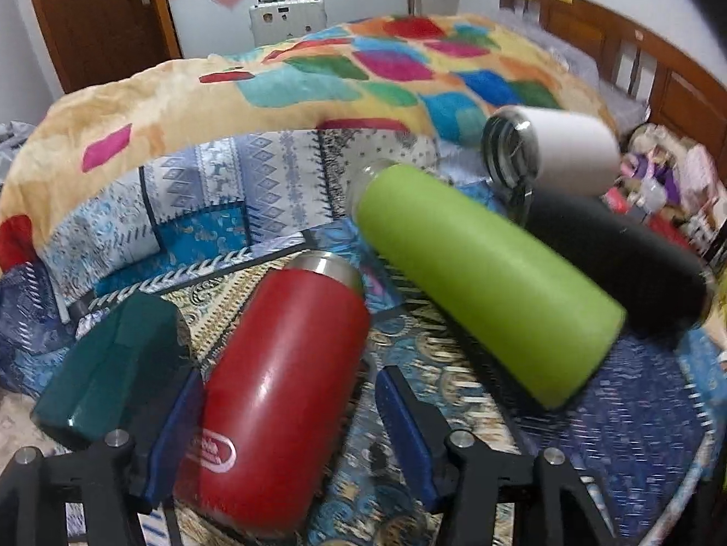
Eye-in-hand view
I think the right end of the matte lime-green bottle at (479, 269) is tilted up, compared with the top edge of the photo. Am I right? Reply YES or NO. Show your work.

Ends: right (590, 375); left (353, 176)
Result: NO

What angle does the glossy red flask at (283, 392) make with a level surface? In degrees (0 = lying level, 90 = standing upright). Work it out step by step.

Ends: upper (331, 253); lower (232, 527)
Axis, lower to upper (right, down, forward): [0.18, -0.74, 0.65]
Up: [0.01, -0.67, -0.74]
Result: 1°

